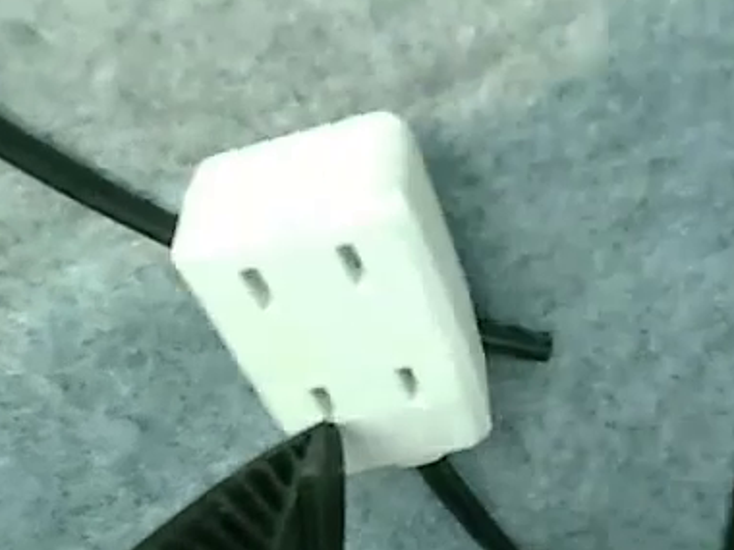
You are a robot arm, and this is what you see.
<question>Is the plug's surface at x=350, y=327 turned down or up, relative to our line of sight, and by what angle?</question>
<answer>down by 38°</answer>
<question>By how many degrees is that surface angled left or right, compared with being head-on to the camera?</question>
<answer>left by 7°</answer>
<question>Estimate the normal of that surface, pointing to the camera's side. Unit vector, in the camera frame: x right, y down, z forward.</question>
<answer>(-0.08, 0.57, -0.82)</answer>
